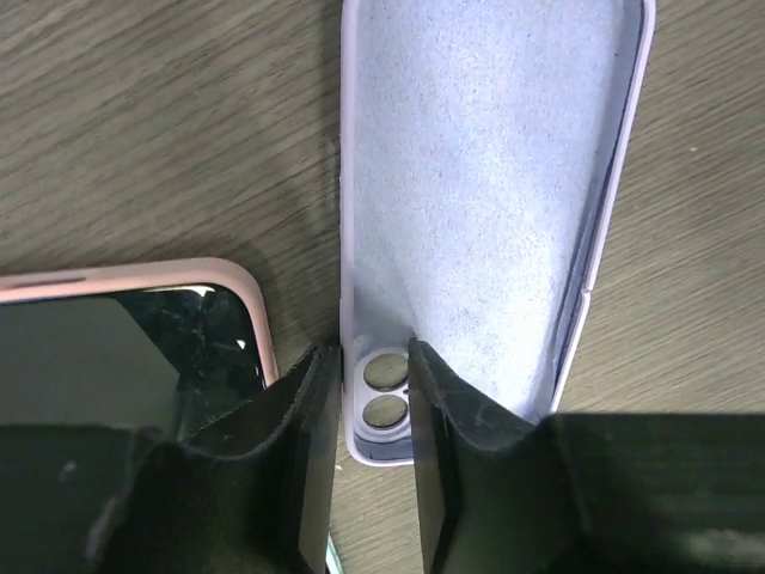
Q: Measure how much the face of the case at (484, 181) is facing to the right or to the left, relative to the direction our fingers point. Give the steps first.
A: Normal (right, down, forward): x=0.14, y=0.44, z=-0.89
Fingers: x=-0.01, y=-0.77, z=0.64
Result: right by 8 deg
